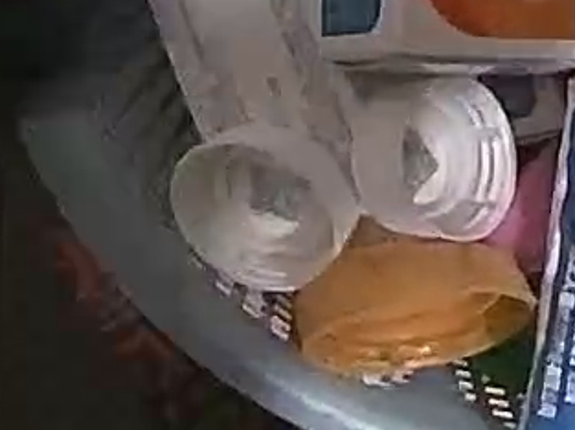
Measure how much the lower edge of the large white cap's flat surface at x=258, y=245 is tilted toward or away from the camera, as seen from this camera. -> 14° away
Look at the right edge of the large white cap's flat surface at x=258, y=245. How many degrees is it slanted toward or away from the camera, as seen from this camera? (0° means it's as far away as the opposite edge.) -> 15° toward
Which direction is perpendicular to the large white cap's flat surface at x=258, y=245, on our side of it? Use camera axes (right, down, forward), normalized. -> (-0.23, 0.21, -0.95)
